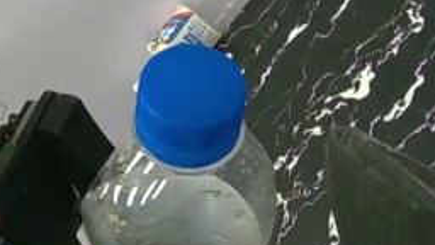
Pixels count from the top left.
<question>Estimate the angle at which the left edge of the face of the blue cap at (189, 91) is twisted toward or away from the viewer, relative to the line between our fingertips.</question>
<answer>away from the viewer by 5 degrees</answer>
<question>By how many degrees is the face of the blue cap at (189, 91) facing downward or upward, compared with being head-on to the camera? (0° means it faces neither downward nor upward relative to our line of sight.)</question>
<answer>upward by 31 degrees</answer>
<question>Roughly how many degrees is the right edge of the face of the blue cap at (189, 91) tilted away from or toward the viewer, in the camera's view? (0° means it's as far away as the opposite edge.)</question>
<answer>toward the viewer by 3 degrees</answer>
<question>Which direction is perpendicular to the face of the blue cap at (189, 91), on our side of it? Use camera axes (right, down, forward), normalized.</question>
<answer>x=-0.01, y=-0.47, z=-0.88</answer>
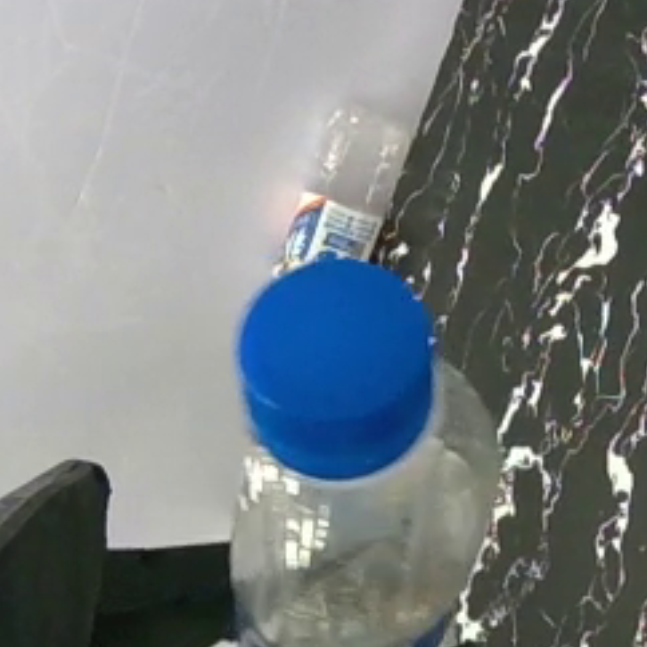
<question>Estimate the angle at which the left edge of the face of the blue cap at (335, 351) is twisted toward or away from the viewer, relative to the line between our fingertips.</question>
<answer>toward the viewer by 1 degree</answer>
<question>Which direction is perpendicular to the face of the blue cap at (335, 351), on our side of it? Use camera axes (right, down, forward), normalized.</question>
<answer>x=-0.06, y=-0.43, z=-0.90</answer>
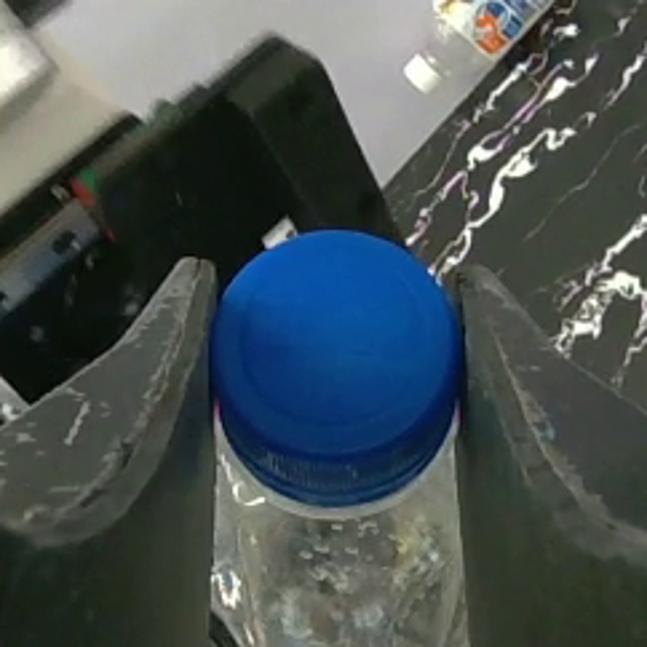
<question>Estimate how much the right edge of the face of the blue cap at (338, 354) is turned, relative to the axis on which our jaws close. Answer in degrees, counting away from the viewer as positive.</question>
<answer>1</answer>
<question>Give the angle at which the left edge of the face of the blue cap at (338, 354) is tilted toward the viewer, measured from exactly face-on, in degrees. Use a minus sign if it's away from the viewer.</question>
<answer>-1</answer>
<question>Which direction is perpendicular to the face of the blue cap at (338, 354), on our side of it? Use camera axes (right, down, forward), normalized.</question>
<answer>x=-0.03, y=-0.39, z=-0.92</answer>
